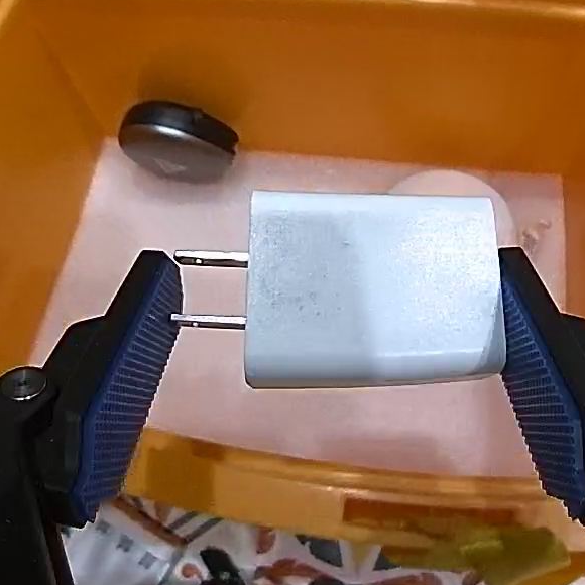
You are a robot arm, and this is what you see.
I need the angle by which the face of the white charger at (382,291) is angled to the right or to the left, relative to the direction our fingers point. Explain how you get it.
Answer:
Normal (right, down, forward): (-0.02, -0.16, -0.99)
Fingers: (0.05, -0.53, 0.85)
Result: 2 degrees right
